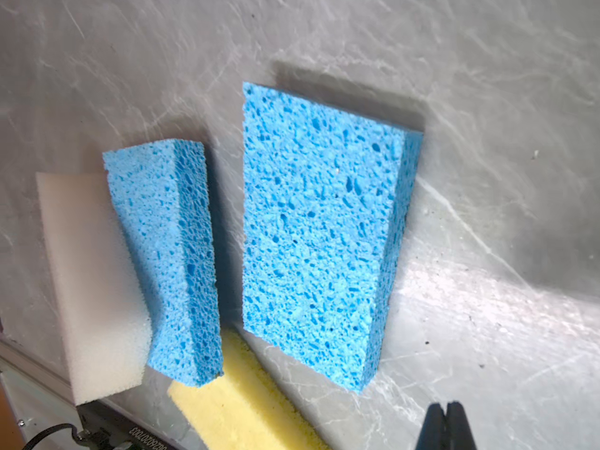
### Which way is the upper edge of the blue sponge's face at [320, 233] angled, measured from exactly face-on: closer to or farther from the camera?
Closer

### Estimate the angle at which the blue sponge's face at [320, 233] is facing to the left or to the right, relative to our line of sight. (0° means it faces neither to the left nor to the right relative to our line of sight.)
Left by 41 deg

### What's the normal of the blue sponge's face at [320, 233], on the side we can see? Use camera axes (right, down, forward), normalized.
[-0.68, 0.25, -0.69]

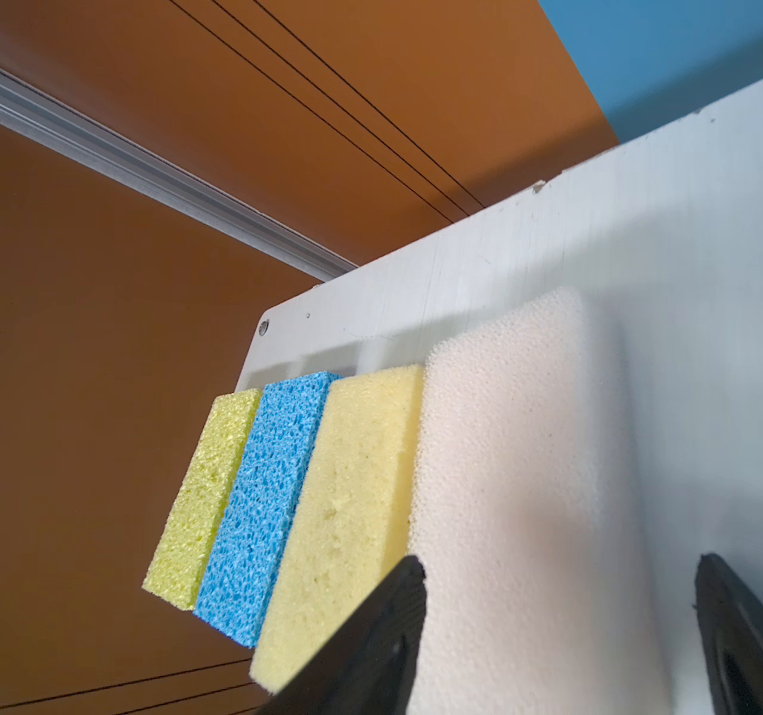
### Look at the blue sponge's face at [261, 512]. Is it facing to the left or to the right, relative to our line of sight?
Left

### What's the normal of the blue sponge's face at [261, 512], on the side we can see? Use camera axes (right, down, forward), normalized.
[-0.81, -0.32, -0.49]

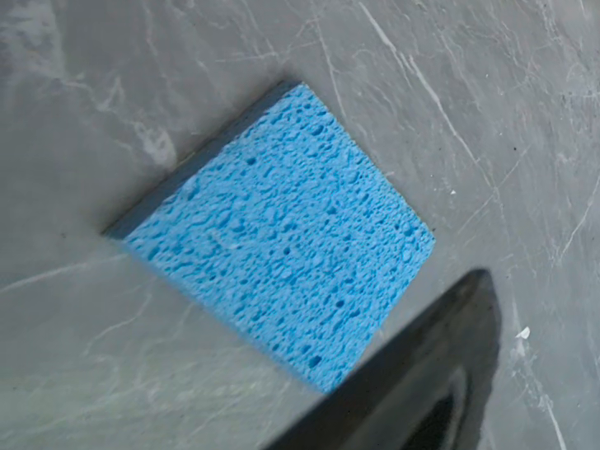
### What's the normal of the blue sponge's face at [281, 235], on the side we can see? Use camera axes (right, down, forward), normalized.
[0.55, 0.15, -0.82]

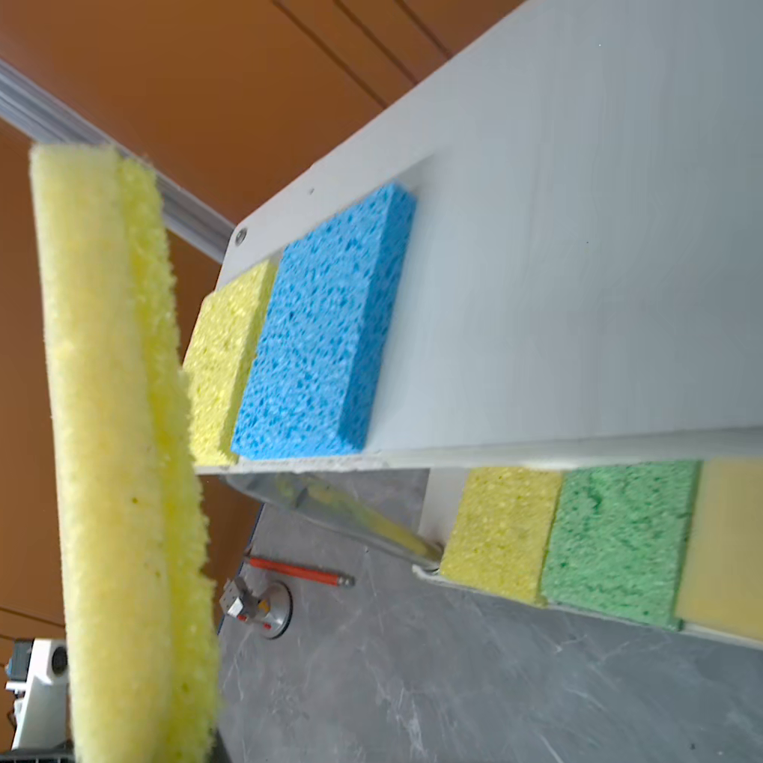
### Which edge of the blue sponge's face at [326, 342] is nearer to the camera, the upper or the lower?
Lower

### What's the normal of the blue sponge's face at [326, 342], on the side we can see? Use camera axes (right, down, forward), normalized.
[-0.63, -0.42, -0.65]

